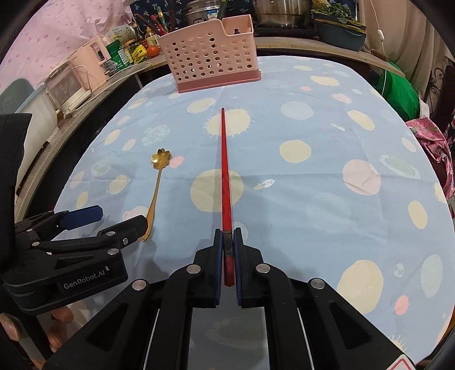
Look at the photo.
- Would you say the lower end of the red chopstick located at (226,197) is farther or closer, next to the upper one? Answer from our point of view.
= closer
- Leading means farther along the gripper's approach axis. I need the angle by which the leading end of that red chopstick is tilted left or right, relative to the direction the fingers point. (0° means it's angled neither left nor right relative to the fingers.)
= 3 degrees left
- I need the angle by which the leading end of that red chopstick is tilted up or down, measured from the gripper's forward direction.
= 34 degrees up
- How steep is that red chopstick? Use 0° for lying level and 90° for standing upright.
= 7 degrees
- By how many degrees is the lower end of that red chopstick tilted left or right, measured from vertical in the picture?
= 2 degrees right
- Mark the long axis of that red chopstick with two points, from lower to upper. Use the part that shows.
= (230,286) and (222,108)
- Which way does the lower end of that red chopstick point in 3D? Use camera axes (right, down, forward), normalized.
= (0.04, 0.73, -0.69)
